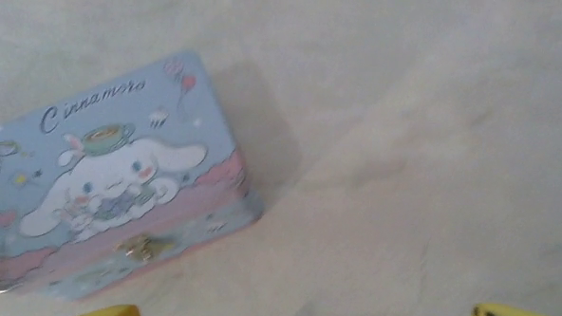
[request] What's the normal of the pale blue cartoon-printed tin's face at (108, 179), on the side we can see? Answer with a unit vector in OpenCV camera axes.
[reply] (-0.14, -0.45, -0.88)
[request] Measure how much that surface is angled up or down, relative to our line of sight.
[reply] Up by 27°.
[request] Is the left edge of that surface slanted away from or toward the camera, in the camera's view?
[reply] Away.
